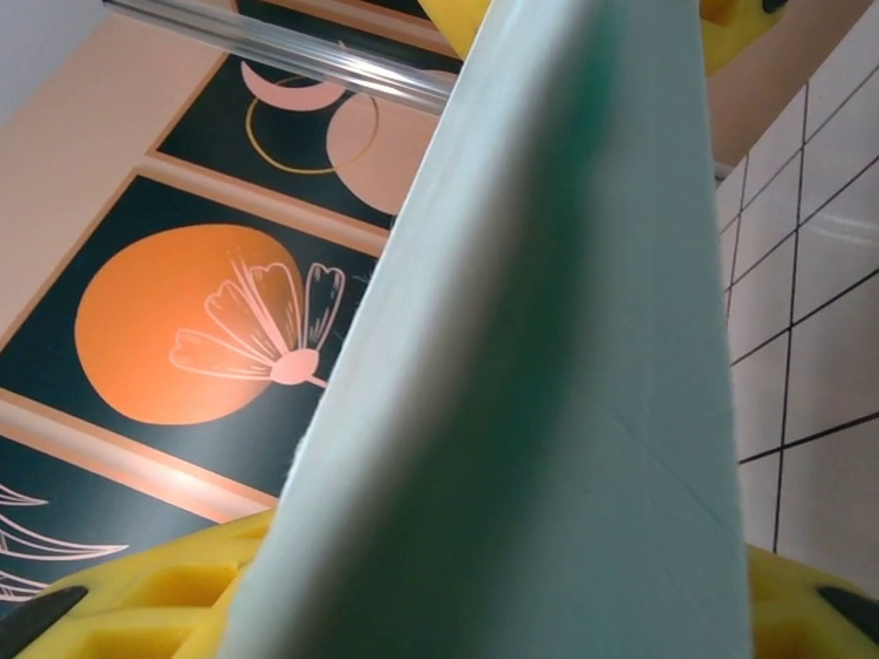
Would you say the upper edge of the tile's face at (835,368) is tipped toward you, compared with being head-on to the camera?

no

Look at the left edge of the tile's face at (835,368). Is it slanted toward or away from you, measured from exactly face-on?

away from me

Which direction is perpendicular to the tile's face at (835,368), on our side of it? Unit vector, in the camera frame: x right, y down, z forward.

[-0.94, -0.34, 0.08]

